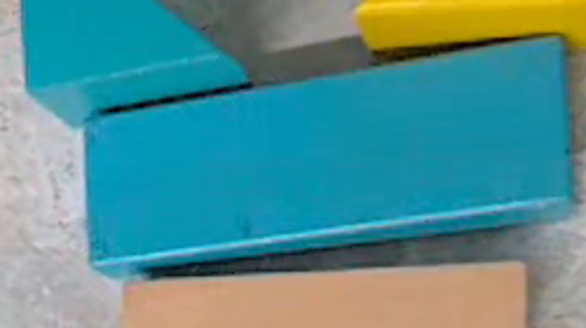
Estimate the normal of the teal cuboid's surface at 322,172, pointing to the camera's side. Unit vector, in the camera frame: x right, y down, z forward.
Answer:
(-0.11, -0.26, -0.96)
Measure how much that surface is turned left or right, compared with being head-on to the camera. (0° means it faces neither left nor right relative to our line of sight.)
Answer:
5 degrees left.
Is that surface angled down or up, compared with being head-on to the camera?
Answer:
Up.
